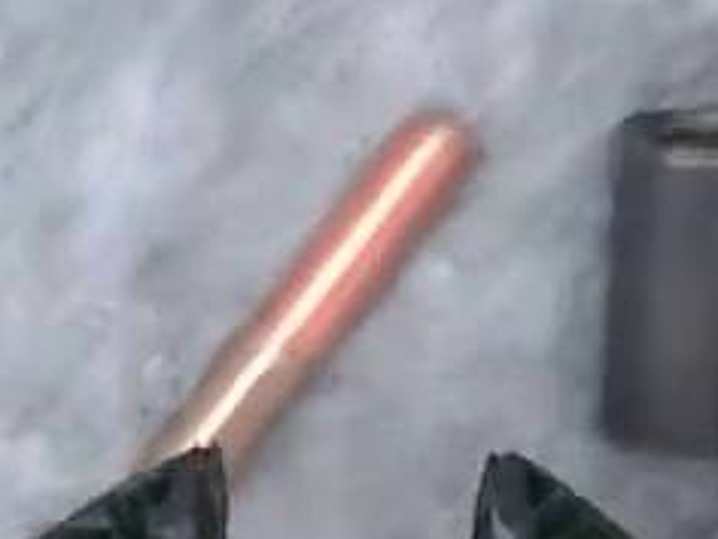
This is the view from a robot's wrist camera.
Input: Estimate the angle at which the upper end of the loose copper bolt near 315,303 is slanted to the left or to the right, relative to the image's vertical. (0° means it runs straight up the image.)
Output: 39° right
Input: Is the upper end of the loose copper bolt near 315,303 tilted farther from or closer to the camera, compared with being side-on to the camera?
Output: Closer
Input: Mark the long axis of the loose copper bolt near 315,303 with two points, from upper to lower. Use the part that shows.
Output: 462,118 and 166,489
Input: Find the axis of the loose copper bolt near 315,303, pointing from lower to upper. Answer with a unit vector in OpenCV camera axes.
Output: [0.62, -0.77, -0.17]
